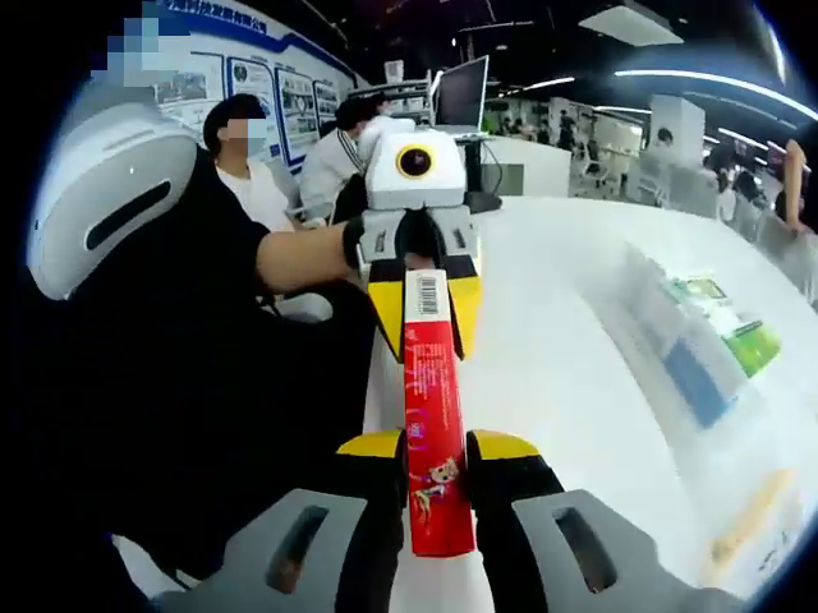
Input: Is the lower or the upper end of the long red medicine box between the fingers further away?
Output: the upper end
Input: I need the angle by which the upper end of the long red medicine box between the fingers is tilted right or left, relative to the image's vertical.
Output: left by 3°
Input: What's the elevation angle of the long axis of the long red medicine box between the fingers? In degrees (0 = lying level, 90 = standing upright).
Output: 10°
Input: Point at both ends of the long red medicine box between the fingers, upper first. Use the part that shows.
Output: [426, 270] and [442, 556]
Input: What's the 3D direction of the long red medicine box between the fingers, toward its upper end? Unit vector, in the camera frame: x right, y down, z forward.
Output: [0.01, -0.76, 0.65]
